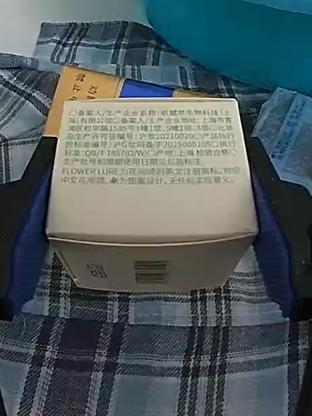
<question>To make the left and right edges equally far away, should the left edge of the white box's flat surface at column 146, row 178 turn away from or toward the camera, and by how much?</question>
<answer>0 deg</answer>
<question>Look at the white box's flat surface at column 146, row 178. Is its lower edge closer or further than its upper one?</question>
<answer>Closer</answer>
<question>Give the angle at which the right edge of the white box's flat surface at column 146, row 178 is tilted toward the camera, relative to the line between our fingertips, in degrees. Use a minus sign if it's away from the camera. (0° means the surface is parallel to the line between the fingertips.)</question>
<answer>0</answer>
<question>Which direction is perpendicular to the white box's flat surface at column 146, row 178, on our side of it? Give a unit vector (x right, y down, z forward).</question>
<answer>[0.02, -0.40, -0.92]</answer>
